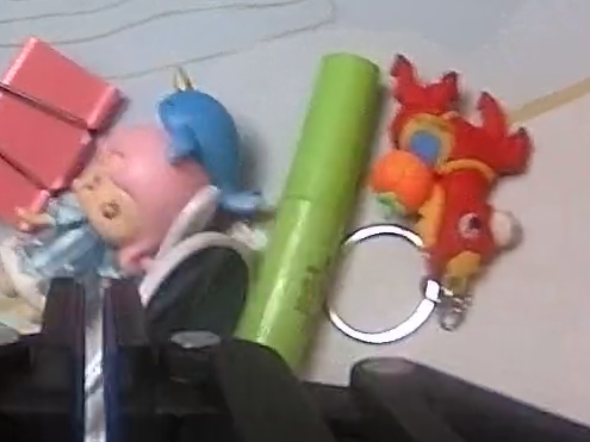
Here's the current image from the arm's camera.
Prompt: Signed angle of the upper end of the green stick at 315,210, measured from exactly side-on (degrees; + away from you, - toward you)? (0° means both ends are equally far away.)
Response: 16

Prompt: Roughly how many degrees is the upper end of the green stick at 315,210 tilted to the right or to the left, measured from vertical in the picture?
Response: 16° to the right

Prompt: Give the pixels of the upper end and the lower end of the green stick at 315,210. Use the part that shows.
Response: 357,55 and 268,363

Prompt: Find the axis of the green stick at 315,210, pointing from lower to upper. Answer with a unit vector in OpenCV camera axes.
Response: [0.27, -0.93, 0.26]

